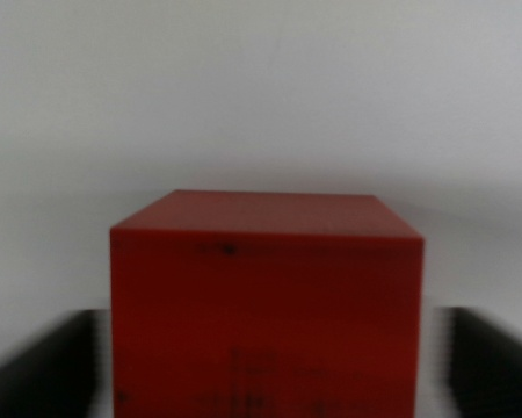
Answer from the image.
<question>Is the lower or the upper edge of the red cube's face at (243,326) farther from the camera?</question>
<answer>lower</answer>
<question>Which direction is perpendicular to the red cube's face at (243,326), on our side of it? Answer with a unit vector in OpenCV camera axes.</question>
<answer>[0.02, 0.15, -0.99]</answer>
